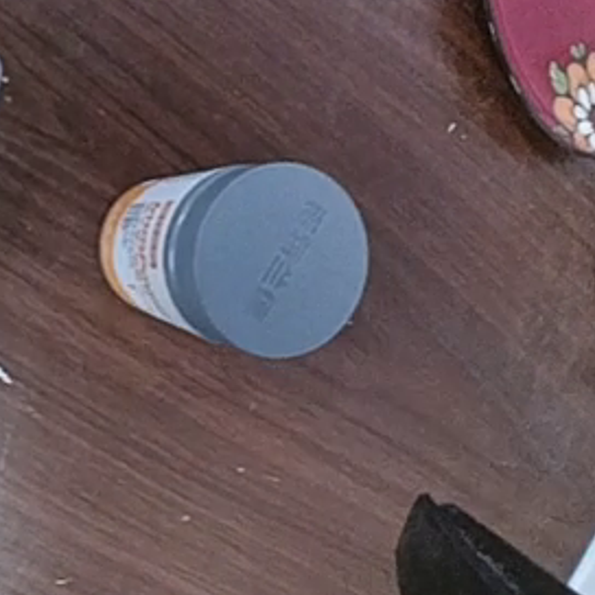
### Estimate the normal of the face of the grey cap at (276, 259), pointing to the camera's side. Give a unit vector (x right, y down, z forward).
x=0.47, y=0.11, z=-0.87

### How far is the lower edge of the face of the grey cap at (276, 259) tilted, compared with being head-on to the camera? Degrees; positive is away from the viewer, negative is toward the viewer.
4

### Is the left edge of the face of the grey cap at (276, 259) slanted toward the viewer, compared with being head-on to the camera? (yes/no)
yes

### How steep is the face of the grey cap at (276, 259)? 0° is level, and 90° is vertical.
0°

